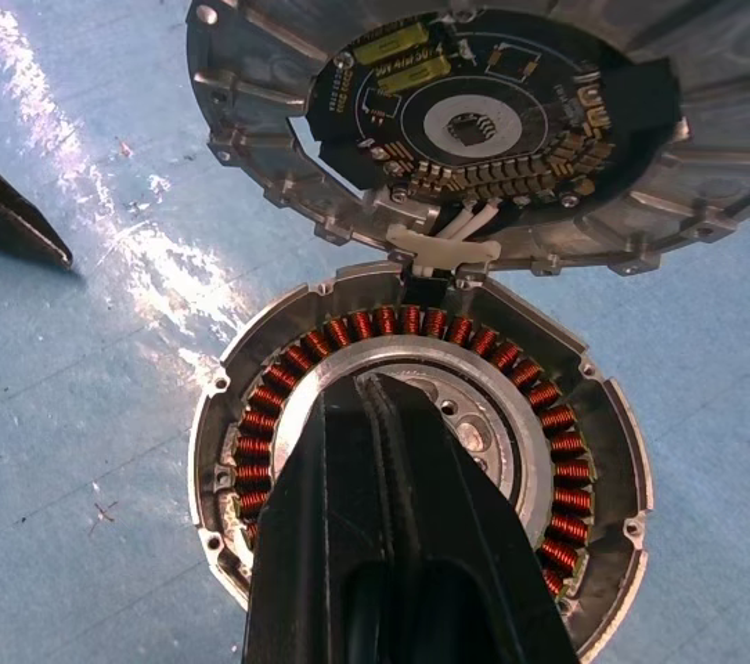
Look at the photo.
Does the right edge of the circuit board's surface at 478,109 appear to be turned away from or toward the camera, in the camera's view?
Toward the camera.

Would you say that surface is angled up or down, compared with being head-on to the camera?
Down.

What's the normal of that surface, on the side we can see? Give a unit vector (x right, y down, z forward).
x=-0.22, y=0.92, z=-0.31

